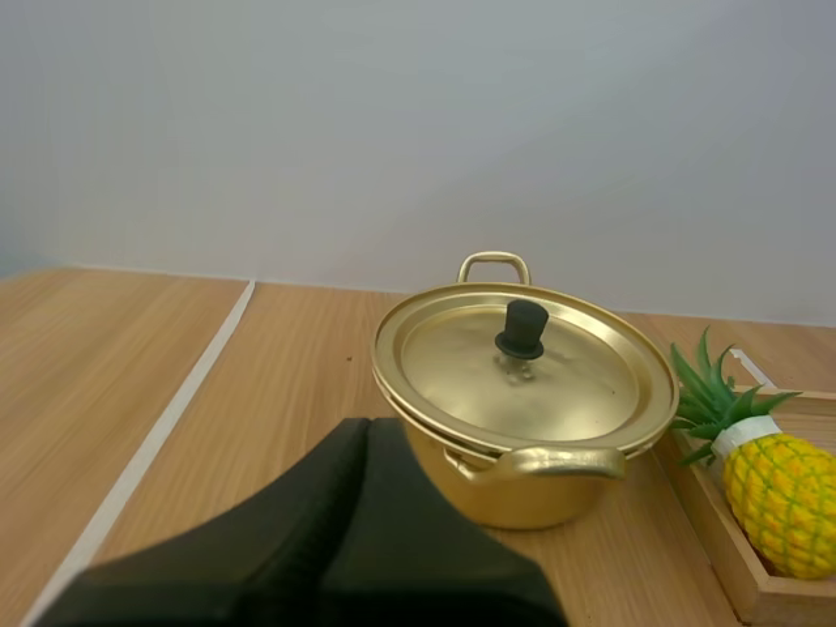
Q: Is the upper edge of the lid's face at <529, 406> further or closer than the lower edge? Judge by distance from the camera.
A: further
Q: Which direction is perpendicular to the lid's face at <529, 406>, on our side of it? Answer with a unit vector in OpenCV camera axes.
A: (0.07, -0.88, -0.48)
